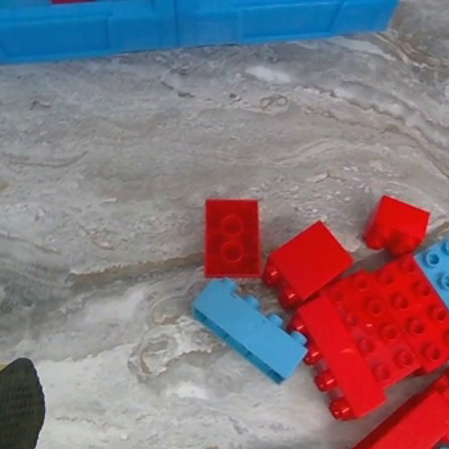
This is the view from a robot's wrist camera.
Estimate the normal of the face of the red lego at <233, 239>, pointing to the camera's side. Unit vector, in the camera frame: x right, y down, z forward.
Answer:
[0.06, -0.34, -0.94]
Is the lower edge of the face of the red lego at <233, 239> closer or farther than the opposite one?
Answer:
closer
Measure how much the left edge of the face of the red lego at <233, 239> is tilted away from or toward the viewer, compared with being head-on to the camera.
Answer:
toward the viewer by 4 degrees
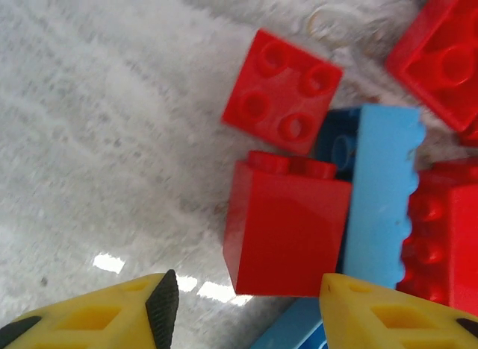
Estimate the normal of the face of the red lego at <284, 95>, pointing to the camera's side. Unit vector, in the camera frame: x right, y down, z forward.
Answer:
[0.07, 0.16, -0.98]
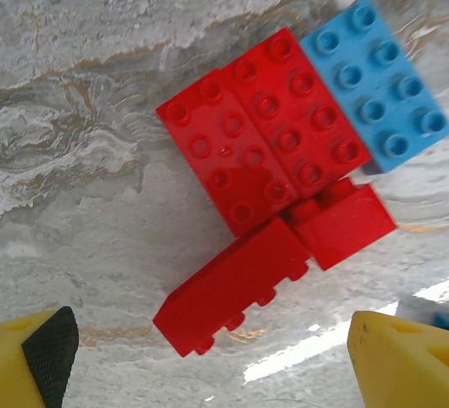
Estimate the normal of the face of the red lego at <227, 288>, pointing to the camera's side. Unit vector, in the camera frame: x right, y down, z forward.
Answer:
[-0.06, -0.01, -1.00]
